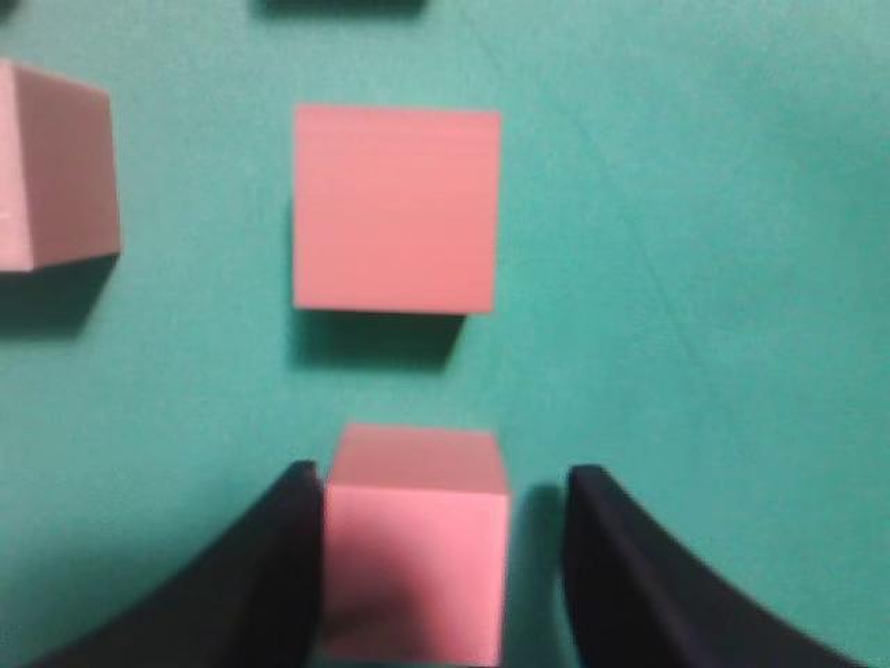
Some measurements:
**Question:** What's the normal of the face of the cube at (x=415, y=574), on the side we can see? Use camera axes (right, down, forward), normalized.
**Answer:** (0.01, 0.09, -1.00)

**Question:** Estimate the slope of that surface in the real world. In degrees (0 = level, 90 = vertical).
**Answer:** 7°

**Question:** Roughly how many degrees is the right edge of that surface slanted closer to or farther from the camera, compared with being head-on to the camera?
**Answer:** 2° closer to the camera

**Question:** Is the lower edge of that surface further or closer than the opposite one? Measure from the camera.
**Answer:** Further

